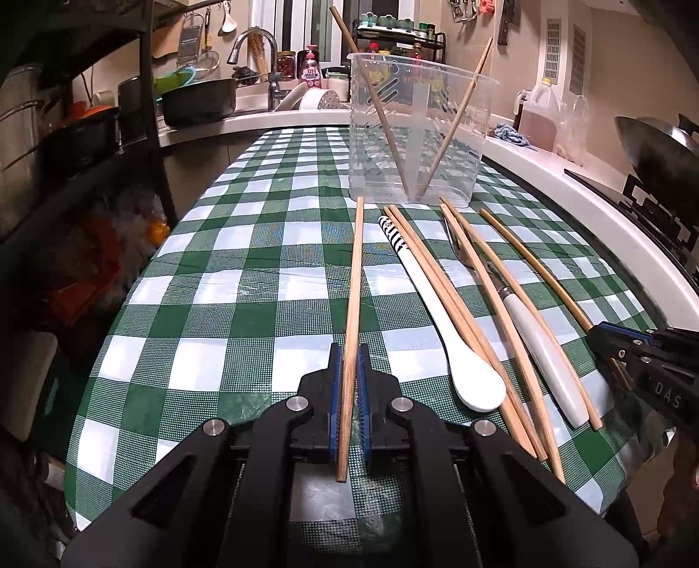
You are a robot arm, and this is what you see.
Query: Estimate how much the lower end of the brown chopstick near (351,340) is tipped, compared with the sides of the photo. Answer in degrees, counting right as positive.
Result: -4
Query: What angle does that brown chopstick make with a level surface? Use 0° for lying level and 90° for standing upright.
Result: 0 degrees
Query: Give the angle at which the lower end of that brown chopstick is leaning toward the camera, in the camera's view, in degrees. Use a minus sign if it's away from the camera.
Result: 51
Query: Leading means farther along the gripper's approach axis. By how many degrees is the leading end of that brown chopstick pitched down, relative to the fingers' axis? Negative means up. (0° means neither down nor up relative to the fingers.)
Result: -26
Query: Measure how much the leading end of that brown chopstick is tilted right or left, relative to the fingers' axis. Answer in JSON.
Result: {"direction": "right", "degrees": 4}
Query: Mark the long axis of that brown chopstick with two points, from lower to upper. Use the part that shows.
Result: (341,482) and (360,196)
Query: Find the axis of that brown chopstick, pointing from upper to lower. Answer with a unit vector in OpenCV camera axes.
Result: [-0.06, 0.66, -0.75]
